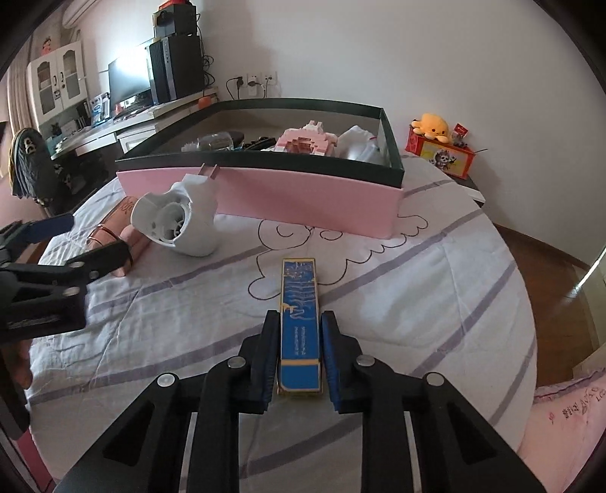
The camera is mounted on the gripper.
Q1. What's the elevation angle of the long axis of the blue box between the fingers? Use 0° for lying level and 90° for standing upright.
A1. 4°

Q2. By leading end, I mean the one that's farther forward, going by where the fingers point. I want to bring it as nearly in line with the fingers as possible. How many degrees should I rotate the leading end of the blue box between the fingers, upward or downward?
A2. turn it 29° down

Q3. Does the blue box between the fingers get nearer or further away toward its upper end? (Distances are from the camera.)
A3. further away

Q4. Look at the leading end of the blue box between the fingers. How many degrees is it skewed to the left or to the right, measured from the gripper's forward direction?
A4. 0°

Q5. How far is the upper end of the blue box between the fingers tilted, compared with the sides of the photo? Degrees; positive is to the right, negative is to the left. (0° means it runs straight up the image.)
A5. 0

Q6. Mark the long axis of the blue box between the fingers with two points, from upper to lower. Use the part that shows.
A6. 300,258 and 299,393

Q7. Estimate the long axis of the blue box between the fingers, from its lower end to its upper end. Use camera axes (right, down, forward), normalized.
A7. (-0.01, -0.65, 0.76)

